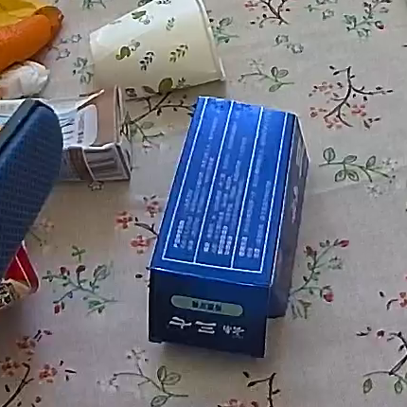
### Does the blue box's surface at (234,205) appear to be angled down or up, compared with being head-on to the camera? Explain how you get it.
Normal (right, down, forward): [-0.11, -0.52, -0.85]
Result: up

